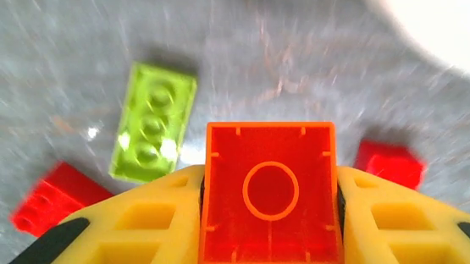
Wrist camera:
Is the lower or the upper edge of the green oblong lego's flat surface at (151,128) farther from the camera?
lower
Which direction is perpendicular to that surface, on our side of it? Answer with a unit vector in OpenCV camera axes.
(-0.03, 0.43, -0.90)
